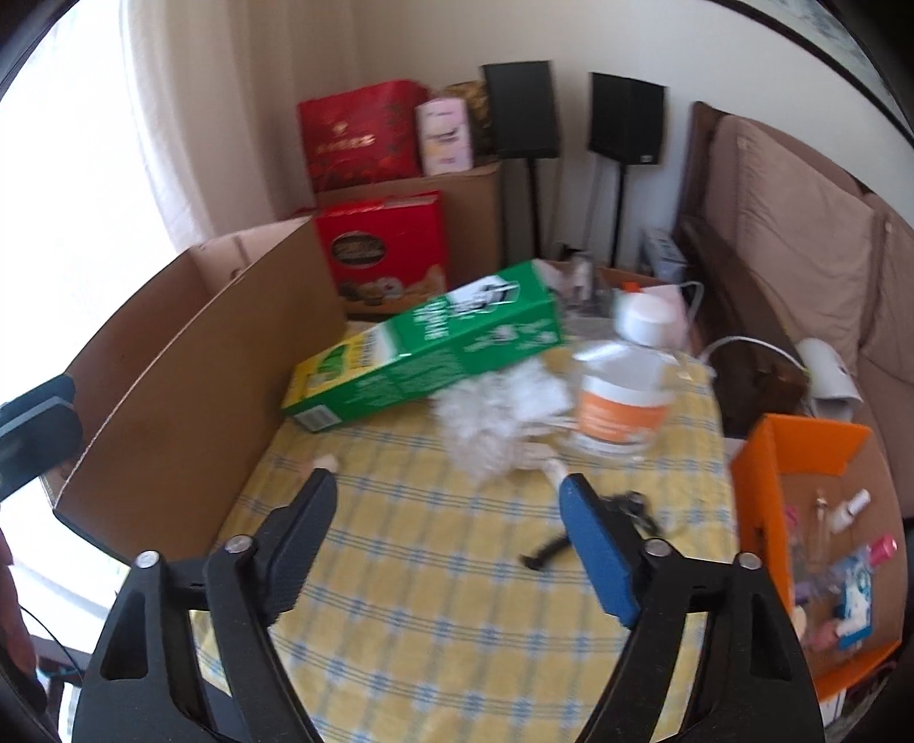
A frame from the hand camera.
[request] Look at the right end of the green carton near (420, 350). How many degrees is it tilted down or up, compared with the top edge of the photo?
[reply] 24 deg up
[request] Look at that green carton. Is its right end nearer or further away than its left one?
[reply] nearer
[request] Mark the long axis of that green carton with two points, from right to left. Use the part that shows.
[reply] (558, 293) and (284, 412)
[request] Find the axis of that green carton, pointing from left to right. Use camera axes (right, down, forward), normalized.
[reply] x=0.90, y=-0.36, z=-0.23
